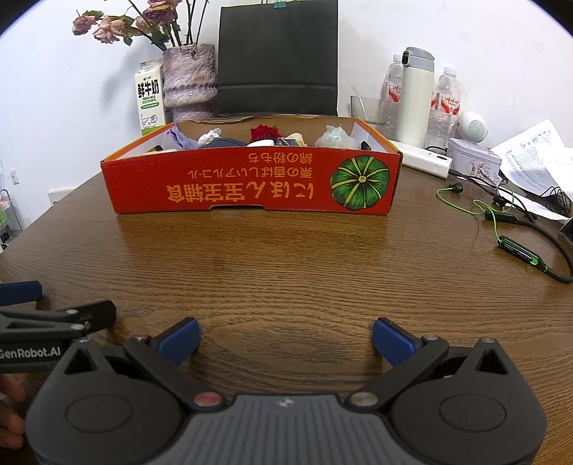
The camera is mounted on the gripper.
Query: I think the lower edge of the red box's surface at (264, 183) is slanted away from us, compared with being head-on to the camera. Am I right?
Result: yes
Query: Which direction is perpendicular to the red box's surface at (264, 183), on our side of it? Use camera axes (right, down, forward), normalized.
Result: [-0.04, 0.59, -0.81]
